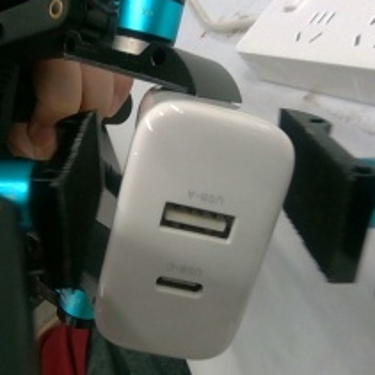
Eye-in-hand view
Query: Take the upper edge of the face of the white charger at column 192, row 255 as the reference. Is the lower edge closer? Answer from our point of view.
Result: Nope
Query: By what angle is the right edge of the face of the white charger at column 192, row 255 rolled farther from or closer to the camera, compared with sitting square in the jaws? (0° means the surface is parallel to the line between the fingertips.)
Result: 0°
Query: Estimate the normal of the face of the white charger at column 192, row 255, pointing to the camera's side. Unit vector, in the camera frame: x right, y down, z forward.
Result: (0.08, 0.29, -0.95)
